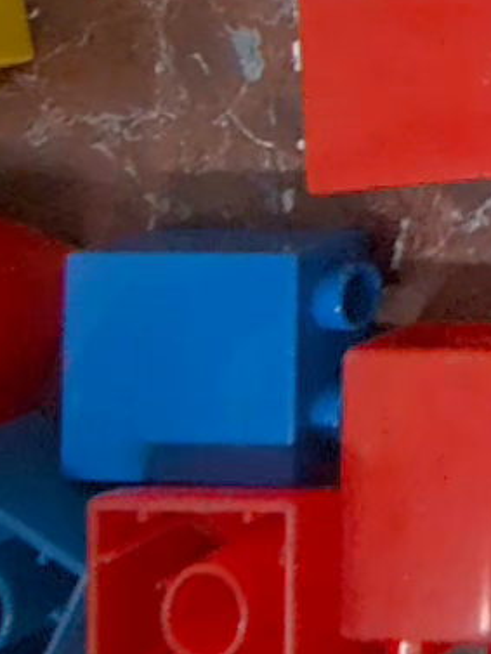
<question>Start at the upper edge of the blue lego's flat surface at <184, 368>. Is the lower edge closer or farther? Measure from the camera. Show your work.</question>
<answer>Normal (right, down, forward): [-0.65, 0.22, -0.73]
Result: farther</answer>
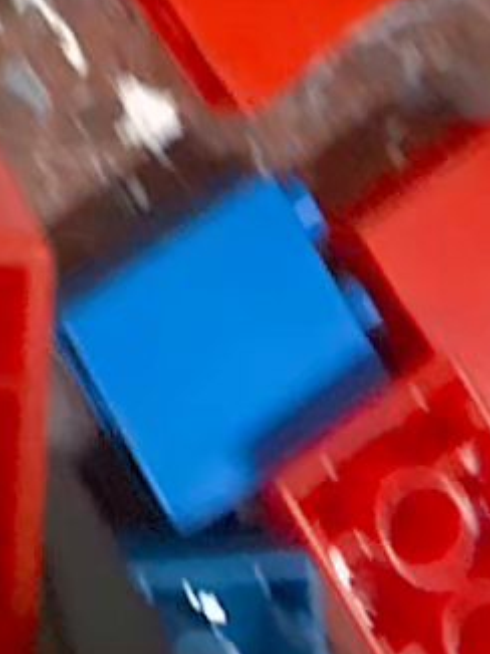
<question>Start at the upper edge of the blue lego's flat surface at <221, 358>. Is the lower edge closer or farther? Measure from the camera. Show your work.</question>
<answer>Normal (right, down, forward): [0.39, 0.16, -0.91]
Result: farther</answer>
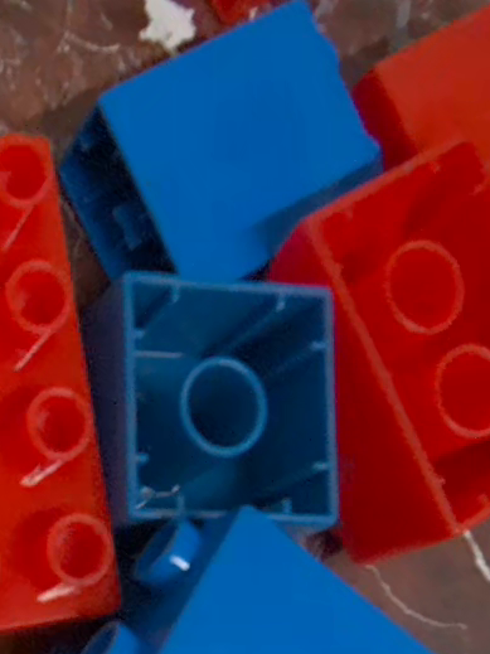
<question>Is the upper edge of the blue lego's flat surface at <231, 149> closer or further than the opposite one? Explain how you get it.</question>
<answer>Normal (right, down, forward): [0.56, -0.38, -0.74]
Result: further</answer>
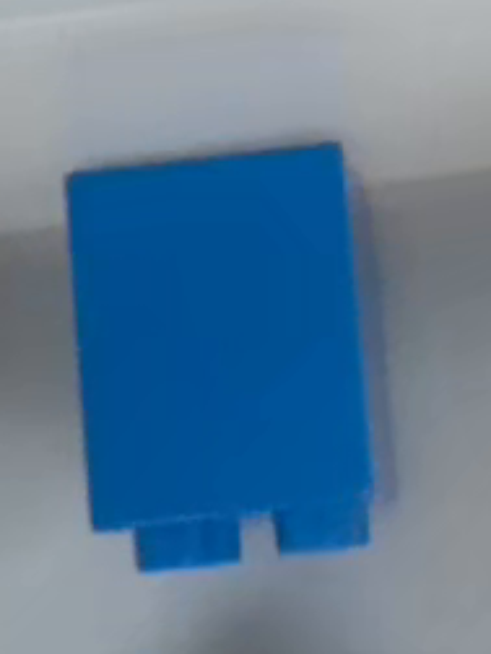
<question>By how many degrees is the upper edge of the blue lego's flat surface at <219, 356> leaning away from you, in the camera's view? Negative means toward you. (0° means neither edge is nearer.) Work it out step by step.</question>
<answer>Normal (right, down, forward): [-0.19, -0.10, -0.98]
Result: 5</answer>
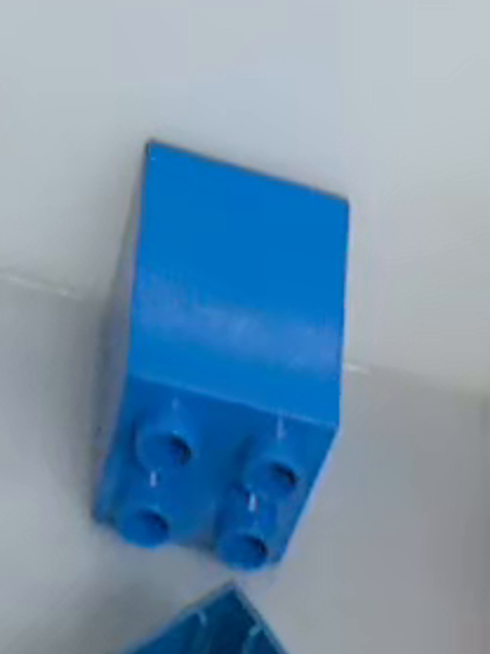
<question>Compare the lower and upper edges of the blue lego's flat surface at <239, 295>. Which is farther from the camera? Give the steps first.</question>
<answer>Normal (right, down, forward): [0.24, -0.64, -0.73]
Result: upper</answer>
